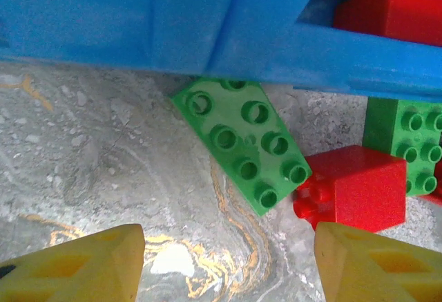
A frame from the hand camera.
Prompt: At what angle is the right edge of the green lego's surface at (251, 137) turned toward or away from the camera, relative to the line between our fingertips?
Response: away from the camera by 16°

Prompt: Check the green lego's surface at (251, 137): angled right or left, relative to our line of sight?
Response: right

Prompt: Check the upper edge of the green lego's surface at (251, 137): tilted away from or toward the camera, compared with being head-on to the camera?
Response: toward the camera

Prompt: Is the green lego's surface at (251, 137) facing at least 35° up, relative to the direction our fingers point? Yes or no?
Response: no

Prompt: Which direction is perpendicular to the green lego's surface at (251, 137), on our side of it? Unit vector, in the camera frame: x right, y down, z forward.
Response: (0.25, 0.25, -0.94)

